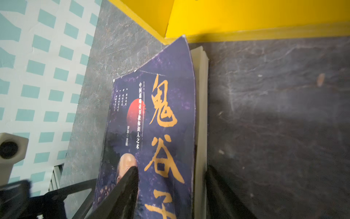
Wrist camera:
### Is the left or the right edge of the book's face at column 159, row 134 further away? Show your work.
Normal (right, down, forward): (-0.64, -0.09, -0.76)
Result: Left

